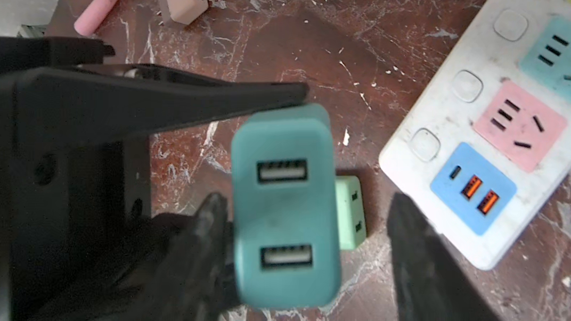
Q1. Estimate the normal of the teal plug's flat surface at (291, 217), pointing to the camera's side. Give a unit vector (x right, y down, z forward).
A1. [-0.06, 0.23, -0.97]

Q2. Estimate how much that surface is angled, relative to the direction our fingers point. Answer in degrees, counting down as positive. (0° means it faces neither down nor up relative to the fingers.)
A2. -35

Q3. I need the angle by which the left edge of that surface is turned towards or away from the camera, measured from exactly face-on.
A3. 3° away from the camera

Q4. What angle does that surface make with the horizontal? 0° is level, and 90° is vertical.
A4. 31°

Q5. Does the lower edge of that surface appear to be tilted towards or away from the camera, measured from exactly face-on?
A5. away from the camera

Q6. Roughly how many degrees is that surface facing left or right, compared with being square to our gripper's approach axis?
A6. 2° left

